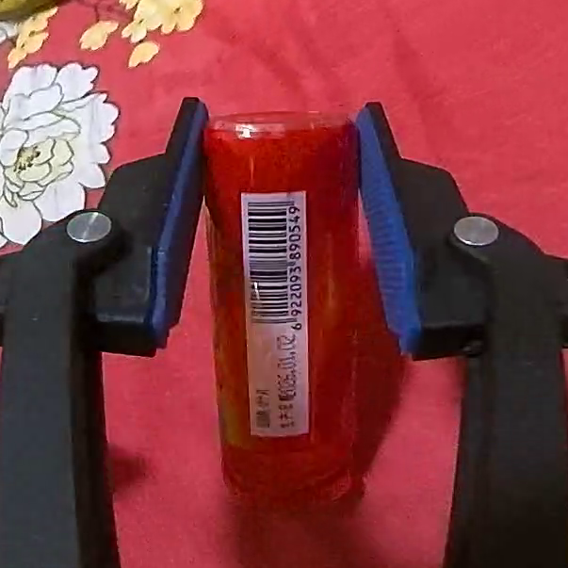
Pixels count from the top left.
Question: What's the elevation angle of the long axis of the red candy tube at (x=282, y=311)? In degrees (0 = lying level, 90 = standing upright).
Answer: 38°

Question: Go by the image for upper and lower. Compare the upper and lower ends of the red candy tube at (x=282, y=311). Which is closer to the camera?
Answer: Upper

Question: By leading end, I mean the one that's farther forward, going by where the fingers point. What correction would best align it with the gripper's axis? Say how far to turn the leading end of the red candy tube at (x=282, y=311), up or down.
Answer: Turn it 66° down

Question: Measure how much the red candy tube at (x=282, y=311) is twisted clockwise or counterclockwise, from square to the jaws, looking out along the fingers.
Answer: 1° counterclockwise

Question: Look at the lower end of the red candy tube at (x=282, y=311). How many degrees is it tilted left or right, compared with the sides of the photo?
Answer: 1° right

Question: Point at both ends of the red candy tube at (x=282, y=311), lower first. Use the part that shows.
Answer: (x=286, y=503) and (x=278, y=113)

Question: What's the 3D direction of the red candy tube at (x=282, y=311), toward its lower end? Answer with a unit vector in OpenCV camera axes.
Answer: (0.02, 0.93, 0.37)

